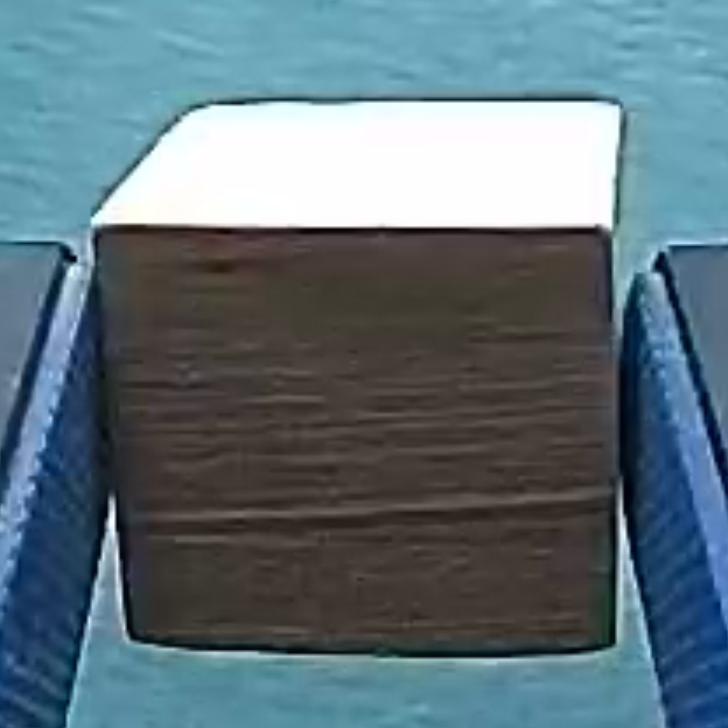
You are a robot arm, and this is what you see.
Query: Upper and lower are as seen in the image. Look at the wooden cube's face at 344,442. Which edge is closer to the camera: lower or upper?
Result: the upper edge
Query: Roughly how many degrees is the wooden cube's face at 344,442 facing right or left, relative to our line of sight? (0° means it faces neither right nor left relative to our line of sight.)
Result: left by 9 degrees
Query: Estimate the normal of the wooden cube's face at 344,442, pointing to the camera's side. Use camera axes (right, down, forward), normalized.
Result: (-0.13, 0.38, -0.92)
